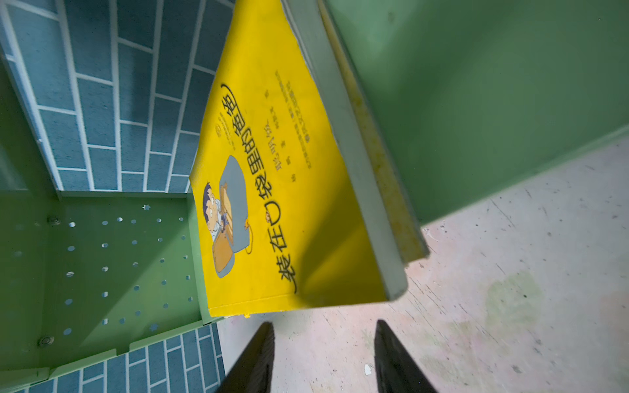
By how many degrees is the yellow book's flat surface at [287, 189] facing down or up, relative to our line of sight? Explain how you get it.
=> Normal (right, down, forward): x=-0.76, y=0.06, z=-0.65
Result: 4° down
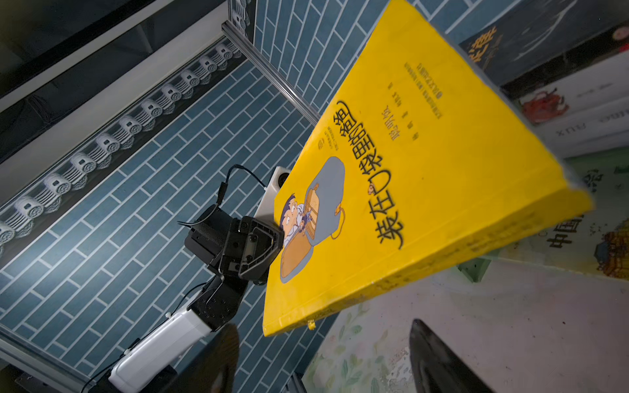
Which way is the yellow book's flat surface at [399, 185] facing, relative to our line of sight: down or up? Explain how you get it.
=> Normal (right, down, forward): x=-0.87, y=-0.25, z=-0.42
Result: up
